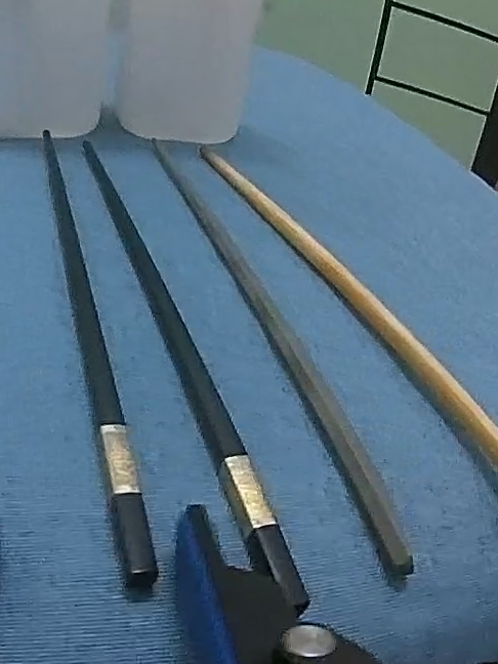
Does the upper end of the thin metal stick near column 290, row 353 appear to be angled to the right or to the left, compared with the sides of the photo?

Left.

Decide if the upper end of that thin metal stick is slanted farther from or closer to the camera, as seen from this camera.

Farther.

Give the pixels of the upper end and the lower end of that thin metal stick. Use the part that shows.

column 153, row 142 and column 410, row 573

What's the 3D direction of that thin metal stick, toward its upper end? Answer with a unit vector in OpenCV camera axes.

x=-0.34, y=-0.61, z=0.71

